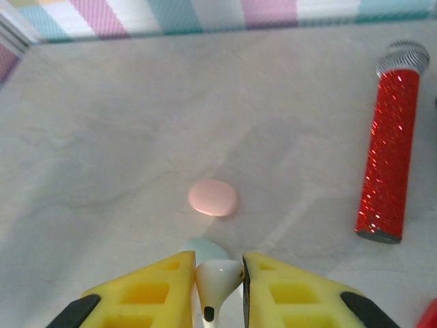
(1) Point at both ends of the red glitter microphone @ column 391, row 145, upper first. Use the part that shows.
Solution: column 407, row 40 and column 376, row 241
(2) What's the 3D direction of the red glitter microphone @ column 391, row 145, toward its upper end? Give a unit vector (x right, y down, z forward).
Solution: (0.32, -0.91, 0.28)
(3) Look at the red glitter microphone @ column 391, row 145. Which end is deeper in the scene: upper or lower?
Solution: The upper end.
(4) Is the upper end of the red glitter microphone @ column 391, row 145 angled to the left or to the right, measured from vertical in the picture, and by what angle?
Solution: To the right by 9 degrees.
